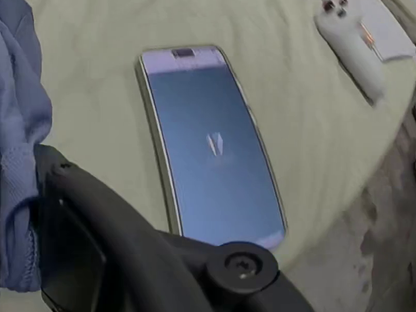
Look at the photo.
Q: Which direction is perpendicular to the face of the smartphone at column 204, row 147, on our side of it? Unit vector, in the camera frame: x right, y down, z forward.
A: x=0.49, y=-0.35, z=-0.80
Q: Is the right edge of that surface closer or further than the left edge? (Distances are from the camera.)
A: Further.
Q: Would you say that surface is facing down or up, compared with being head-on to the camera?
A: Up.
